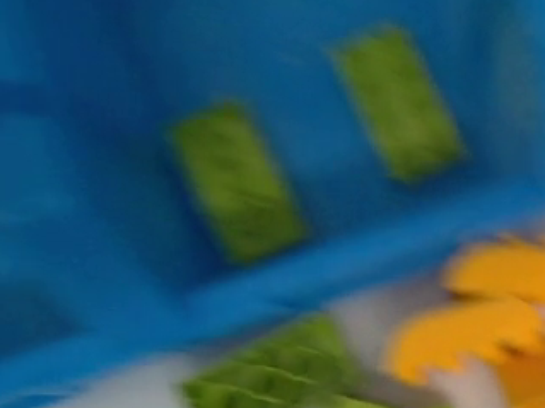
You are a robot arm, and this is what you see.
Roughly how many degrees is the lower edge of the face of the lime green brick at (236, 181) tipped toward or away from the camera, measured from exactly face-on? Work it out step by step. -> Normal (right, down, forward): x=-0.11, y=-0.27, z=-0.96
Result: 17° toward
